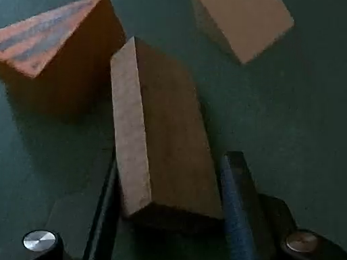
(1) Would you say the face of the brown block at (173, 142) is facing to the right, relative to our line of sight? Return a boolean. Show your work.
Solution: Normal (right, down, forward): [0.65, -0.48, -0.59]
Result: True
